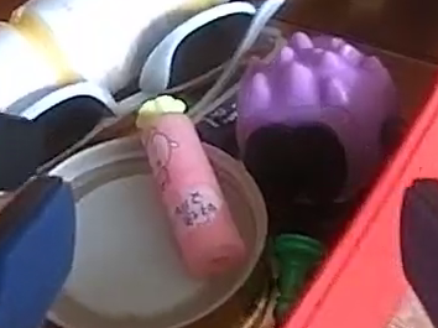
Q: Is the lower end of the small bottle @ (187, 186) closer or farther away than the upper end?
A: closer
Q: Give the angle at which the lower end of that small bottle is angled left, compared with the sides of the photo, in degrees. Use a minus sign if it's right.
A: -21
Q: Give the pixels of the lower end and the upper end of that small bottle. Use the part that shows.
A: (221, 272) and (154, 99)
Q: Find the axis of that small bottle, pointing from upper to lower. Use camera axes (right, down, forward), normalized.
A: (0.31, 0.74, -0.59)
